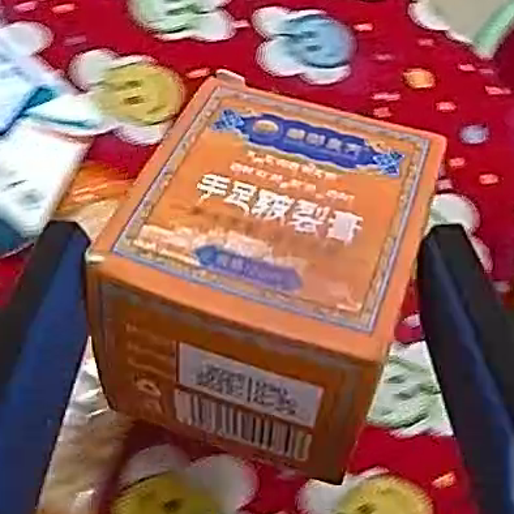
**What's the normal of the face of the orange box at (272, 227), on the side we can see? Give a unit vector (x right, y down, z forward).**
x=0.03, y=-0.54, z=-0.84

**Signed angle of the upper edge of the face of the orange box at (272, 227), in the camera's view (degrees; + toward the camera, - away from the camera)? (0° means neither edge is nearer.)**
-35

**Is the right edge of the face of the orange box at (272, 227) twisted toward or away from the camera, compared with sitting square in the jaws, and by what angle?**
Away from the camera by 1 deg.

